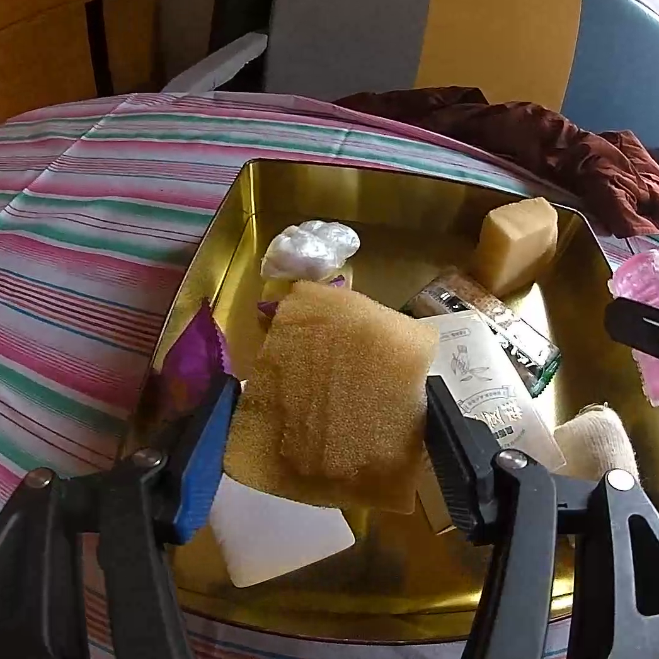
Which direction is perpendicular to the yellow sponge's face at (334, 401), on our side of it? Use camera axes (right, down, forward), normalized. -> x=-0.03, y=-0.44, z=-0.90
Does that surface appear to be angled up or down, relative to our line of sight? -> up
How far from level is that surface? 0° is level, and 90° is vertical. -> 10 deg
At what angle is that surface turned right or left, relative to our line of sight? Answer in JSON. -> {"direction": "left", "degrees": 1}
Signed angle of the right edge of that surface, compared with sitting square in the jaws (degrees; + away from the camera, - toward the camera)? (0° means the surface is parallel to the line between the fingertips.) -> -3
